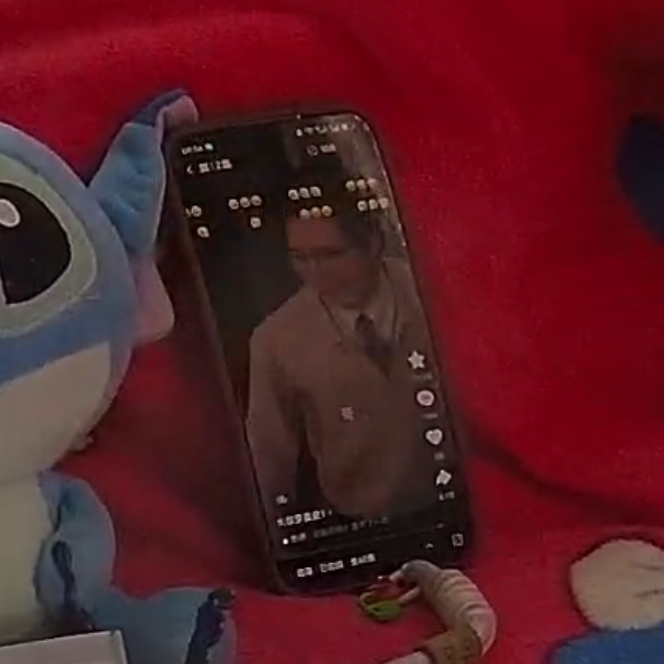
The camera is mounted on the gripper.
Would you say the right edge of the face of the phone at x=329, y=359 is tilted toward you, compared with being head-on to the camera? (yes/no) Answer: no
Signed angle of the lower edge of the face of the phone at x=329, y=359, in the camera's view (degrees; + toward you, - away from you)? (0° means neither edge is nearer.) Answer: 7
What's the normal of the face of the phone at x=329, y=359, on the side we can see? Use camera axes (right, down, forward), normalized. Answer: (0.23, -0.14, -0.96)
